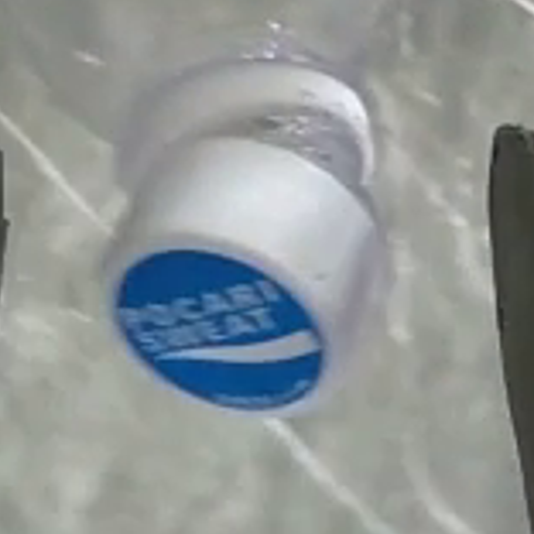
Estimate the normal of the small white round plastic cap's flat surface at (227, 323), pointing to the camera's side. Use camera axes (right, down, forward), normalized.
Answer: x=-0.28, y=0.72, z=-0.64
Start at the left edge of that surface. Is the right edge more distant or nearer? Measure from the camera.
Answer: nearer
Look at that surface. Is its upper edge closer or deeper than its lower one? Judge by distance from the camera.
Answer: closer
